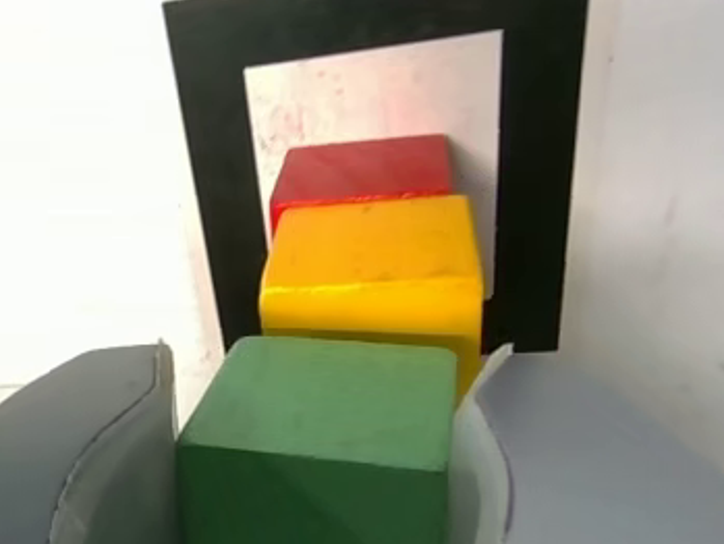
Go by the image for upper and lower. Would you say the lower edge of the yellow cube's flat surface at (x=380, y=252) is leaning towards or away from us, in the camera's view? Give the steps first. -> Normal (right, down, forward): x=-0.08, y=-0.89, z=-0.45
Result: towards
